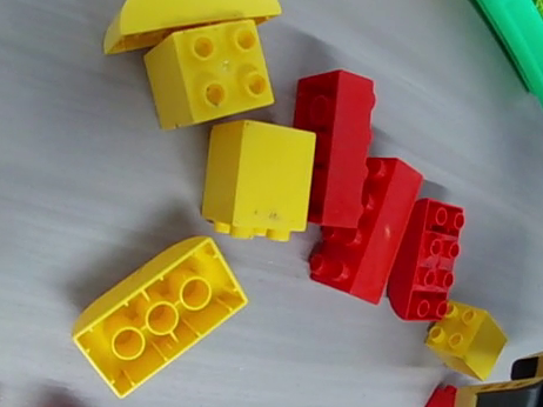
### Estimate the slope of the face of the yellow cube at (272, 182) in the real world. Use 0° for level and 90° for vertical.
4°

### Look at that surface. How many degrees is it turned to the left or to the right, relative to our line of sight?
27° to the right

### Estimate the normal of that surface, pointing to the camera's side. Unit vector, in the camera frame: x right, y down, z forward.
[0.45, 0.07, -0.89]

